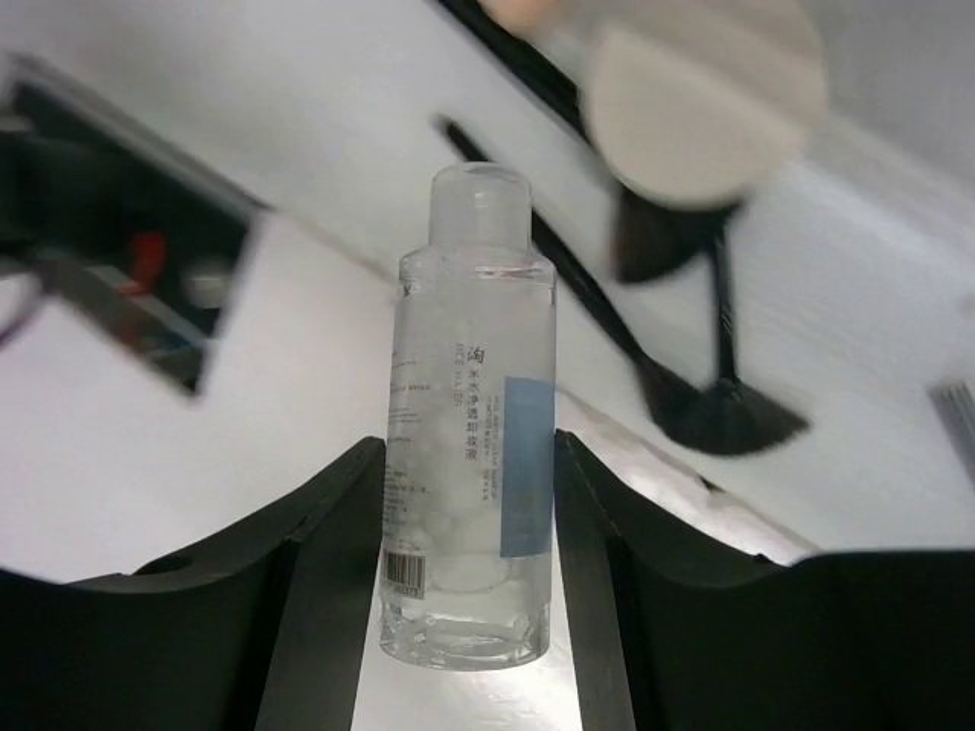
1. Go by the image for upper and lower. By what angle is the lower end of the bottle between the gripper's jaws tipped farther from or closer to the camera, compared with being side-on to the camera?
Closer to the camera by 6 deg.
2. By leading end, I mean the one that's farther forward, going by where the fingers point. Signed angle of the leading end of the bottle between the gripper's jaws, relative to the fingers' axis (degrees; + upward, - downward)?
31
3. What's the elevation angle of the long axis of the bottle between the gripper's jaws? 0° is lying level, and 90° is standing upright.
18 deg.
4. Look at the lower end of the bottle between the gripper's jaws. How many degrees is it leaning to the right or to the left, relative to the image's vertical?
To the left by 2 deg.
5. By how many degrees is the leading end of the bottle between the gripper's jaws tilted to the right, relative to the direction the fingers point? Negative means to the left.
2
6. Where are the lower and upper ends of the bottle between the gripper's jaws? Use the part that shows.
[462, 669] and [477, 164]
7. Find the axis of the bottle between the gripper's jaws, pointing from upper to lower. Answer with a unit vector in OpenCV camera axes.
x=-0.02, y=0.99, z=-0.16
